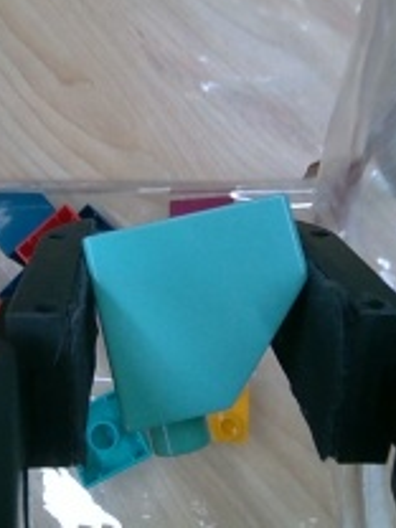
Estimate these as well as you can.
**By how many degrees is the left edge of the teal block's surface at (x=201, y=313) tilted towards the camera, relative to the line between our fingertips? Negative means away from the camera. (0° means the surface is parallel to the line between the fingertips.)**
0

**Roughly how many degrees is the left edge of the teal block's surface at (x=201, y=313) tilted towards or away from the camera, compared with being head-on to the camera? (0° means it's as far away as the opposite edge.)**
towards by 7°

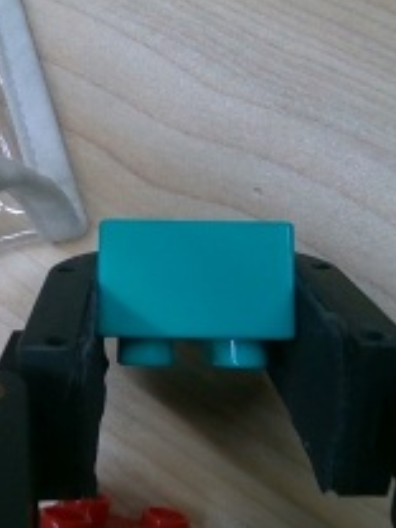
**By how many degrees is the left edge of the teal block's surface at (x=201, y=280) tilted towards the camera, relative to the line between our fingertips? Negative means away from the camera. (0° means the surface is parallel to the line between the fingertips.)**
-4

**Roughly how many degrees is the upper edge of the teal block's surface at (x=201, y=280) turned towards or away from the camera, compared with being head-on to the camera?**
away by 5°

